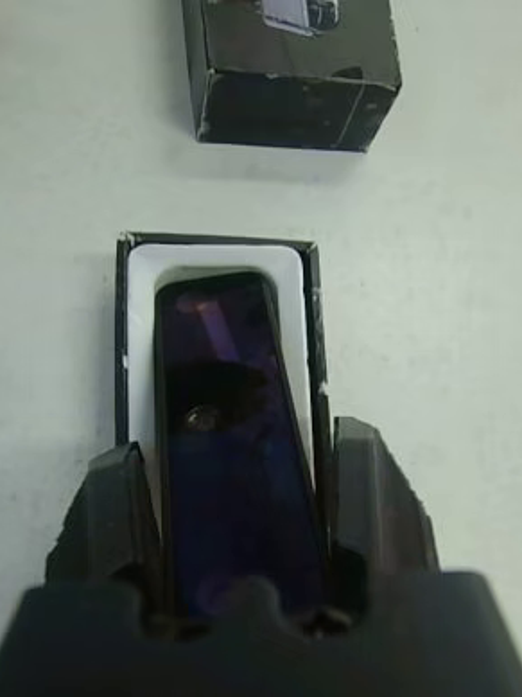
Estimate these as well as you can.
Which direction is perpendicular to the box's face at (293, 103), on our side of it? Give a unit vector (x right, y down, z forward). [0.06, 0.94, -0.35]
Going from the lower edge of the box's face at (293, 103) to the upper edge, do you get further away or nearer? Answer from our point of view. Nearer
